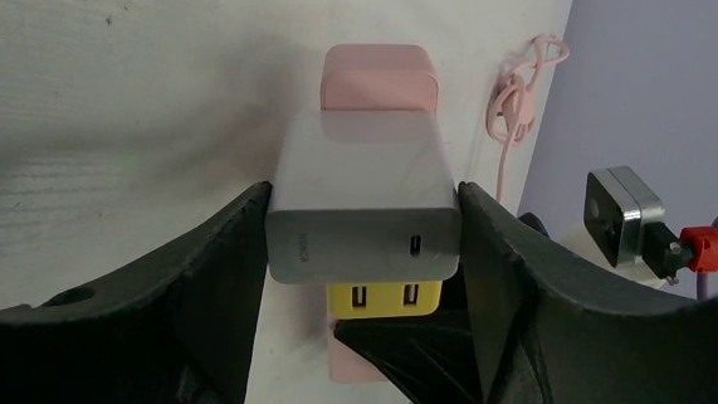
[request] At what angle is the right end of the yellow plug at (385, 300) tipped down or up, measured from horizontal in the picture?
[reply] Up by 3 degrees
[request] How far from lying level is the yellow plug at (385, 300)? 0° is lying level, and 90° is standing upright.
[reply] 54 degrees
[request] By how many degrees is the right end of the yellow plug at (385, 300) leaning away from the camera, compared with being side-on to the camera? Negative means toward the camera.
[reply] 4
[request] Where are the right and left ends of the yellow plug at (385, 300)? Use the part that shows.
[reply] (443, 296) and (327, 303)
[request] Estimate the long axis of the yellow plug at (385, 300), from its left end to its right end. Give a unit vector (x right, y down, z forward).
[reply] (1.00, -0.03, 0.03)
